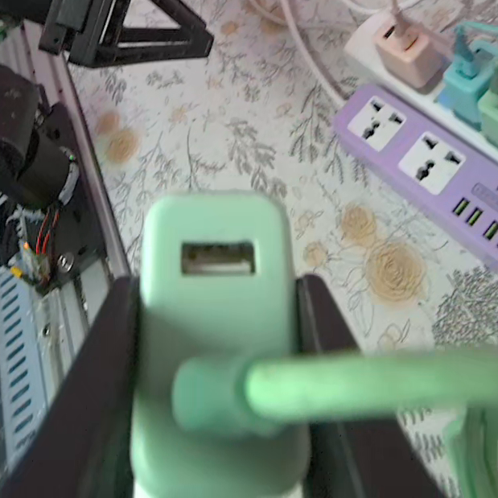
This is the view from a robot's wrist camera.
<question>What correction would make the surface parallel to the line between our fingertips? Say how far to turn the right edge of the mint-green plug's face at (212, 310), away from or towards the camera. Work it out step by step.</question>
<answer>Normal (right, down, forward): (0.07, -0.23, -0.97)
Line between the fingertips: (1.00, -0.02, 0.06)
Result: Turn it 1° towards the camera</answer>
